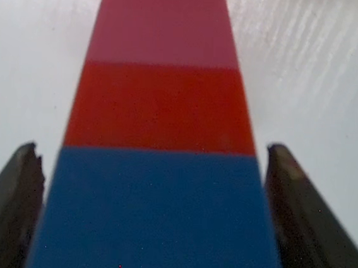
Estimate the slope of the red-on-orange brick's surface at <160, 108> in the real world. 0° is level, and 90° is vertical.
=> 87°.
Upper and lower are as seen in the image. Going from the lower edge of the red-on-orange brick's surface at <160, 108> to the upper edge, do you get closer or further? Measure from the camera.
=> Further.
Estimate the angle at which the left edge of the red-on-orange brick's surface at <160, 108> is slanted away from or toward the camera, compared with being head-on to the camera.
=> Toward the camera by 6°.
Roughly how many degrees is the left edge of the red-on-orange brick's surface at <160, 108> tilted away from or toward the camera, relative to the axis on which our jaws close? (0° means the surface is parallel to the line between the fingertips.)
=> Toward the camera by 3°.
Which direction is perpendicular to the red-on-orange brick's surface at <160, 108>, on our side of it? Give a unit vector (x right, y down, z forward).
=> (0.10, -0.60, -0.79)
